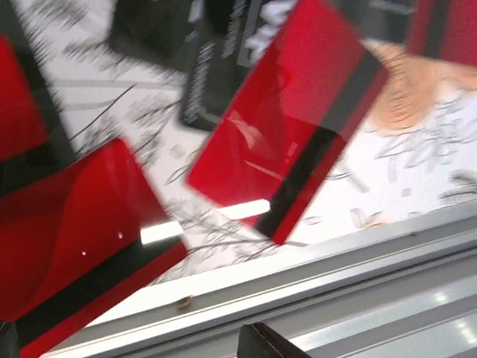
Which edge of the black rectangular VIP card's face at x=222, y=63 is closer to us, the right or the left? Left.
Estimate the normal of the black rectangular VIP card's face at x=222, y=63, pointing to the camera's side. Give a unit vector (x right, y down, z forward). x=0.48, y=0.11, z=-0.87
